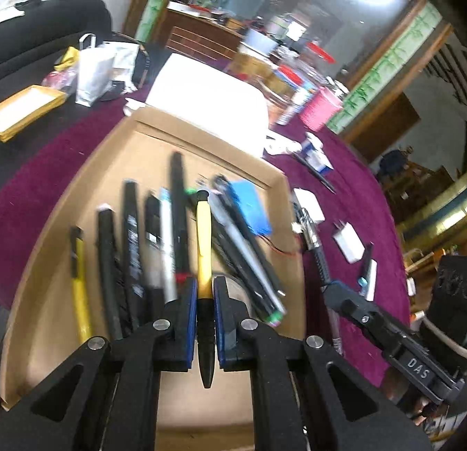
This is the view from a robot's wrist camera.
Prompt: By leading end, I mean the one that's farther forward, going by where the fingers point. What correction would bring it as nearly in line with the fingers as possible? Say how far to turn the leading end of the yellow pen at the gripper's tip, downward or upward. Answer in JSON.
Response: {"turn": "down", "degrees": 45}

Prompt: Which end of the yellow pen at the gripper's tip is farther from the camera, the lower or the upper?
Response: the upper end

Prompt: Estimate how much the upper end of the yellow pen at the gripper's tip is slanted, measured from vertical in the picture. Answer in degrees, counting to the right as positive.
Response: -1

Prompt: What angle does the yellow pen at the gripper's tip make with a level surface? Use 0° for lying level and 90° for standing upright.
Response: 0 degrees

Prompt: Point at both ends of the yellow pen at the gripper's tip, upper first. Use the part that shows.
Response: (x=202, y=189) and (x=207, y=388)

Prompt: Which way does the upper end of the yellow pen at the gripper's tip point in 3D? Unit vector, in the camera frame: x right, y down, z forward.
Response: [-0.09, -0.86, 0.50]

